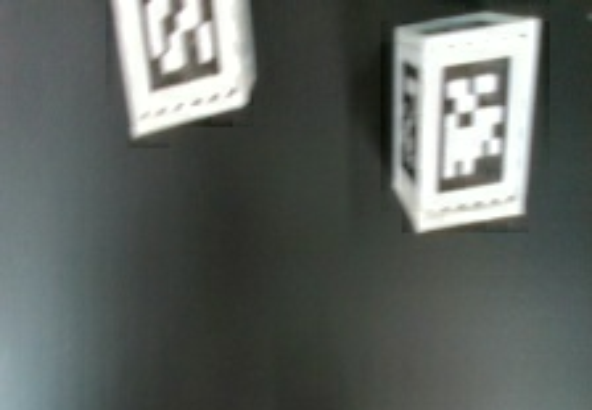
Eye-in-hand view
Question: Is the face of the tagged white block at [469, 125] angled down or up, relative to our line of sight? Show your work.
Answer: Normal (right, down, forward): (0.02, 0.25, -0.97)
Result: Down.

